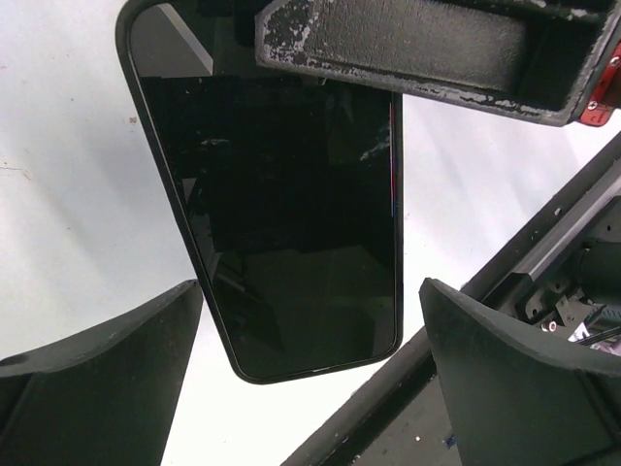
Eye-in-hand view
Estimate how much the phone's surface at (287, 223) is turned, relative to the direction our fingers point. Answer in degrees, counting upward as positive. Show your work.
Normal (right, down, forward): [0.13, 0.47, -0.88]
Fingers: [0.00, -0.77, 0.64]
Result: 22
